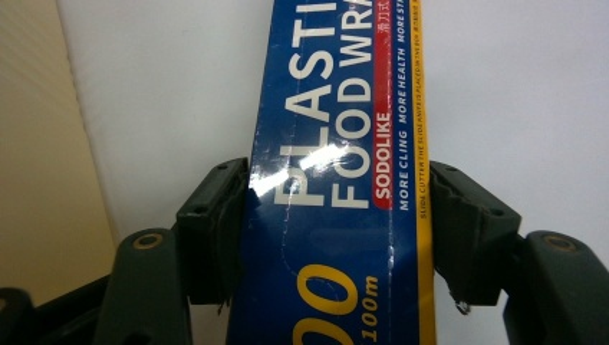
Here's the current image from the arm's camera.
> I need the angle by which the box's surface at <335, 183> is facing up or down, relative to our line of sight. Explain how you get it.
Normal (right, down, forward): (-0.15, -0.33, -0.93)
Result: 17 degrees up.
